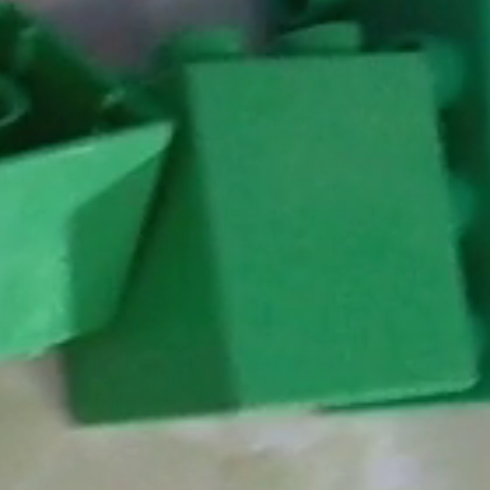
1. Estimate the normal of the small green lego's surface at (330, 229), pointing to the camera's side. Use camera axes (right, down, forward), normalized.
(0.62, -0.15, -0.77)
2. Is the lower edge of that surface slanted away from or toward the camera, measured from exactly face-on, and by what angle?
12 degrees toward
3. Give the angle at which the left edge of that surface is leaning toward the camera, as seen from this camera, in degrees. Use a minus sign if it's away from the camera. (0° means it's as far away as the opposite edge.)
42
